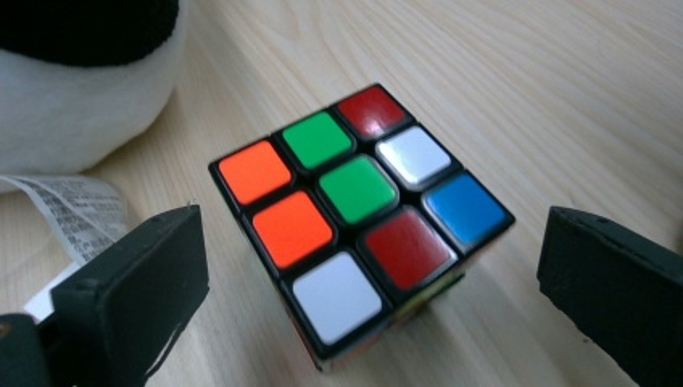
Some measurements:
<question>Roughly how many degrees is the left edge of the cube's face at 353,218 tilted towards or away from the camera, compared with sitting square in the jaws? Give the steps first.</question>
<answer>Normal (right, down, forward): [0.00, -0.50, -0.87]
Line between the fingertips: [1.00, 0.01, 0.01]
Result: 1° away.</answer>
